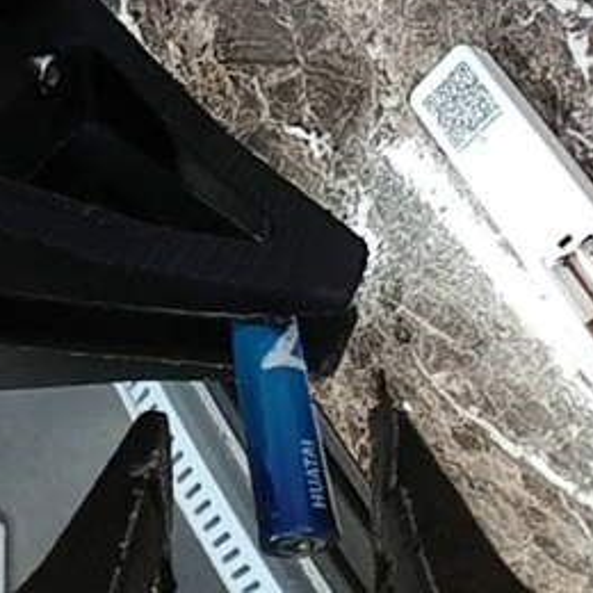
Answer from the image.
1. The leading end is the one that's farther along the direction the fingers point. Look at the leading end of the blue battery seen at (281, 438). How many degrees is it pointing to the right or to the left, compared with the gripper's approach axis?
left by 10 deg
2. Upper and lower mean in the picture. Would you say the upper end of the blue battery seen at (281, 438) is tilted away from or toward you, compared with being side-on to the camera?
away
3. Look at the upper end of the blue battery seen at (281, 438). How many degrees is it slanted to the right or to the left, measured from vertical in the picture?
left by 10 deg
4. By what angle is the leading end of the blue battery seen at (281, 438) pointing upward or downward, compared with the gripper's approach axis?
up by 22 deg
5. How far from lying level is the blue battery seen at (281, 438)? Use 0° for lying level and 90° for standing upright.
16 deg
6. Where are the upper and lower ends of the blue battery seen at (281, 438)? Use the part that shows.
(260, 321) and (302, 554)
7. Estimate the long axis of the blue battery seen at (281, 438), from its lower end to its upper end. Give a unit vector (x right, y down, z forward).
(-0.18, -0.90, 0.40)
